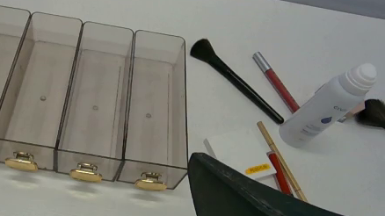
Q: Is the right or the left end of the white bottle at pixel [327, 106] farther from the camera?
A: the left end
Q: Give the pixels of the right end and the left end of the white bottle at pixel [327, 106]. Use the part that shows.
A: [373, 66] and [286, 142]
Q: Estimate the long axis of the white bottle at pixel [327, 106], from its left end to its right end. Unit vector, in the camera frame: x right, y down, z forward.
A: x=0.35, y=-0.59, z=-0.72
